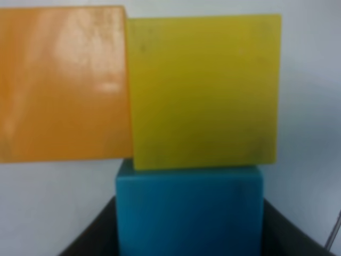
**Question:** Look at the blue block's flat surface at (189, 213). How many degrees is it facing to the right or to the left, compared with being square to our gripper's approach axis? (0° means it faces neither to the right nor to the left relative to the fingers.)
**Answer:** Right by 3°.

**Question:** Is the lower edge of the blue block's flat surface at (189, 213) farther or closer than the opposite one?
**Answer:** Farther.

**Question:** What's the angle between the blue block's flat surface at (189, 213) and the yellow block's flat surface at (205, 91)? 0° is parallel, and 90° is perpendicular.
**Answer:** 2°.

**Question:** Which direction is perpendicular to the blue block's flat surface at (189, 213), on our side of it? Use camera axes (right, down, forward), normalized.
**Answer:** [0.05, 0.25, -0.97]

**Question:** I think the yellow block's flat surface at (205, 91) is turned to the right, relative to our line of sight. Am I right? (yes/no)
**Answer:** Yes.

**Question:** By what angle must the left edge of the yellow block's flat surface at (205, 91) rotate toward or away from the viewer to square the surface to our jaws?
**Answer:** Turn it away from the viewer by 4°.

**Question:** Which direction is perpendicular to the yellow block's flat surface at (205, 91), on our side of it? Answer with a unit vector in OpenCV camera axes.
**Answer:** [0.08, 0.24, -0.97]

